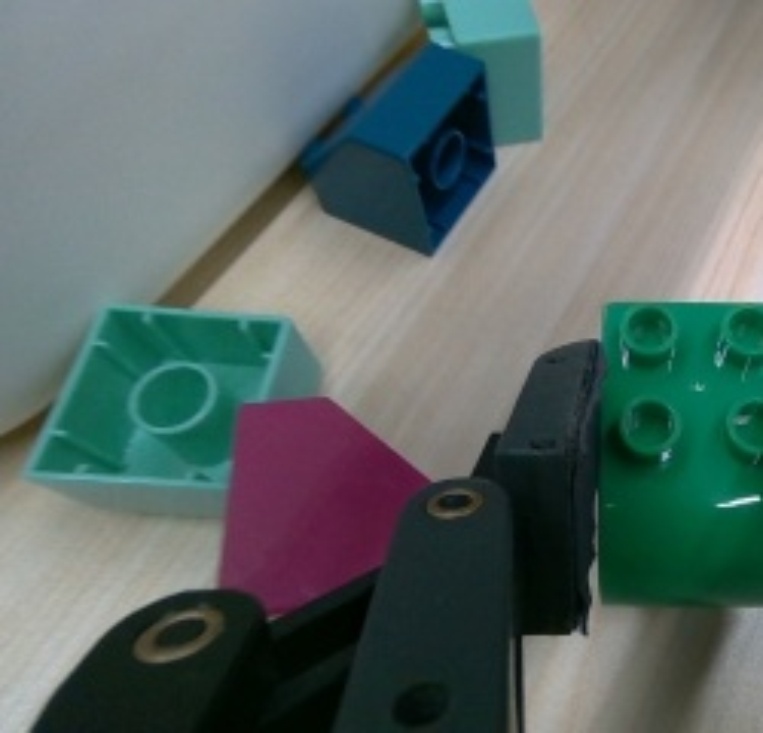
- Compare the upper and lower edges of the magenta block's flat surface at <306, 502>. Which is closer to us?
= Lower.
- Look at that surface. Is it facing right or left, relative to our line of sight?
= Left.
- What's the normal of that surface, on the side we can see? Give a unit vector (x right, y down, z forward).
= x=-0.20, y=-0.46, z=-0.87
